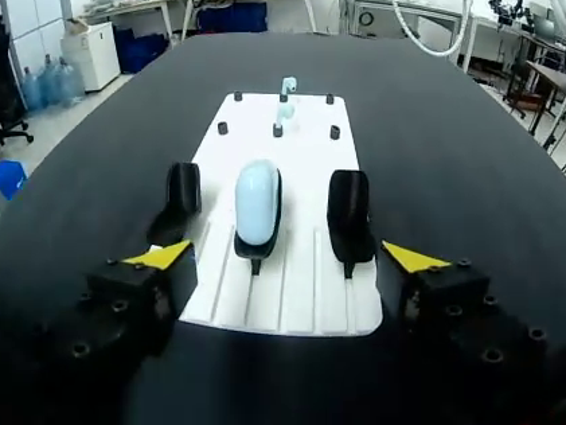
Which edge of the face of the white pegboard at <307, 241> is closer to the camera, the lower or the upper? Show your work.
Normal (right, down, forward): [0.00, -0.65, -0.76]
Result: Lower.
